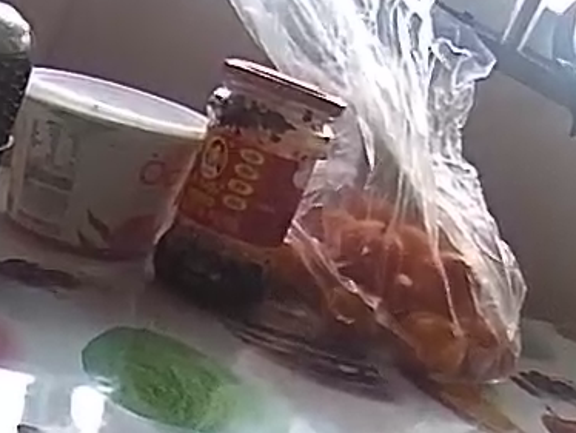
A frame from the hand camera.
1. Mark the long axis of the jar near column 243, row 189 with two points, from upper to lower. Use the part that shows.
column 285, row 74 and column 201, row 305
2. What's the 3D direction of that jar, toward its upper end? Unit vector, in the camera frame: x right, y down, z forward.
x=0.36, y=-0.91, z=-0.21
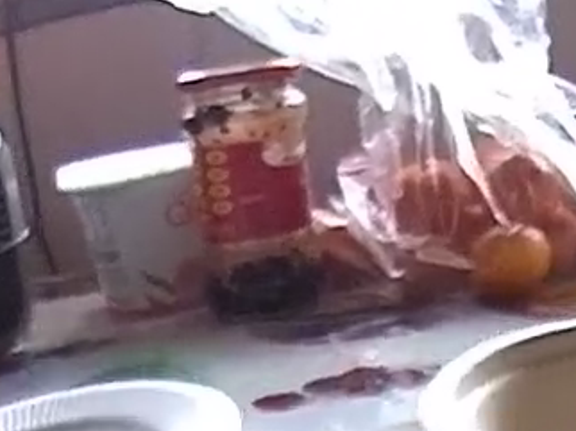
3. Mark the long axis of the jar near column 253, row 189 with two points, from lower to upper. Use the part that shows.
column 265, row 316 and column 243, row 63
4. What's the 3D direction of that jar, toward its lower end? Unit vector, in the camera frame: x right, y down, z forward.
x=0.09, y=0.98, z=0.17
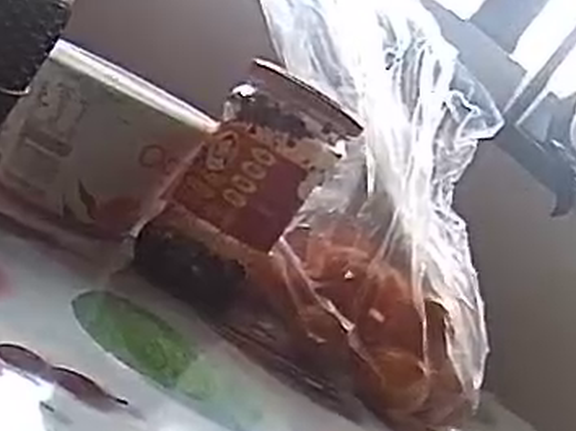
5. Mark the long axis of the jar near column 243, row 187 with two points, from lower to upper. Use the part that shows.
column 177, row 295 and column 309, row 82
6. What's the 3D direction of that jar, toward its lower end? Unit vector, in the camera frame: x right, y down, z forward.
x=-0.52, y=0.84, z=0.12
